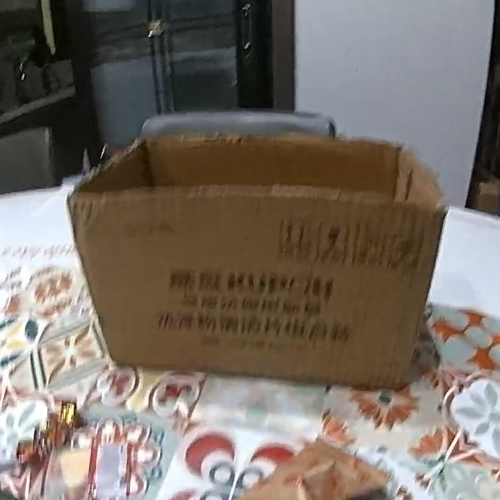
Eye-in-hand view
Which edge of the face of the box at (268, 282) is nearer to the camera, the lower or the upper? Upper
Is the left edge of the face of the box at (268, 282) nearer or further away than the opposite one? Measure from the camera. Further away
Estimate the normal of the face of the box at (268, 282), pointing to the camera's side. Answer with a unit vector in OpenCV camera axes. x=-0.16, y=0.50, z=-0.85
